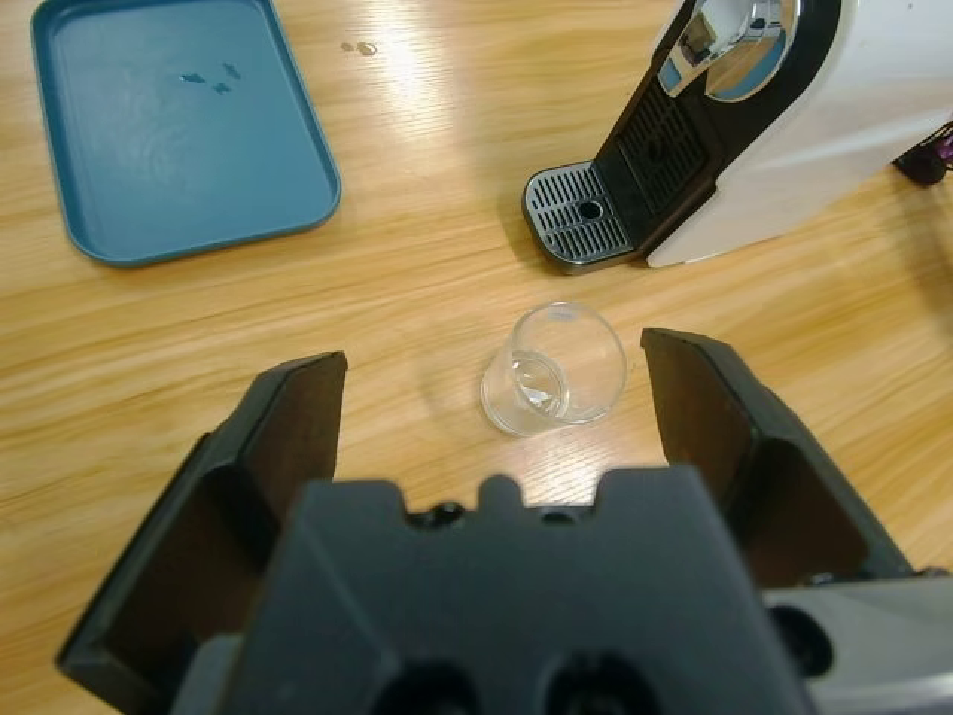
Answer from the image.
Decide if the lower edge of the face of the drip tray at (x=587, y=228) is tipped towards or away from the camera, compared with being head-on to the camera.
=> Towards
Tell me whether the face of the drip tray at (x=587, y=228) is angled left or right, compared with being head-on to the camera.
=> Right
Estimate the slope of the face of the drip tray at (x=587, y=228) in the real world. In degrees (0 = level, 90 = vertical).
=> 2 degrees
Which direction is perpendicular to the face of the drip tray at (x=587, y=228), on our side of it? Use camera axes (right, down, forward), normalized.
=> [0.20, -0.27, -0.94]
